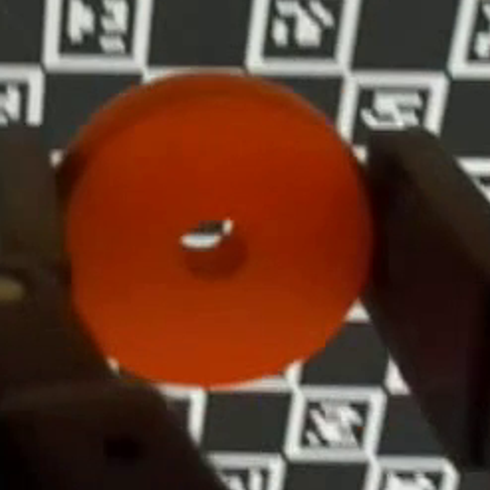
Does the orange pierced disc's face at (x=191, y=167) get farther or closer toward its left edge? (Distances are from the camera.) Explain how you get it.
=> Normal (right, down, forward): x=0.19, y=0.36, z=-0.91
Result: Closer.
